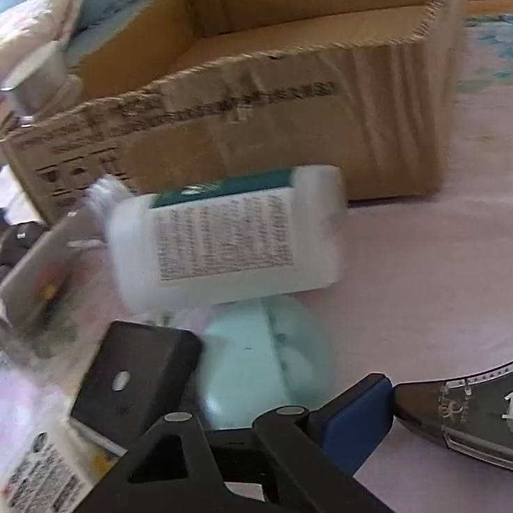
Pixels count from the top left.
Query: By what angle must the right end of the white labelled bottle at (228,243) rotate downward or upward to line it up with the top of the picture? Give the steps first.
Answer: Ends: right (349,223); left (110,265)
Result: turn it 10 deg down
